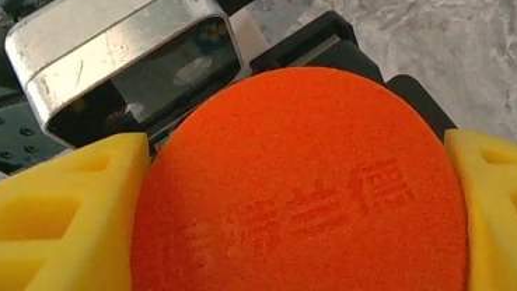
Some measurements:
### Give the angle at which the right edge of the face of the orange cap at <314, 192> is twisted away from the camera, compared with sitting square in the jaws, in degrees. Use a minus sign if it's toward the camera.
-9

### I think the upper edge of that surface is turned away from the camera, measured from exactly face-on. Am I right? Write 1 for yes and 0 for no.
1

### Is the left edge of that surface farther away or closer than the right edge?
Farther away

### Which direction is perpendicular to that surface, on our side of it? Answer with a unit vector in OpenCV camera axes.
x=-0.22, y=-0.34, z=-0.91

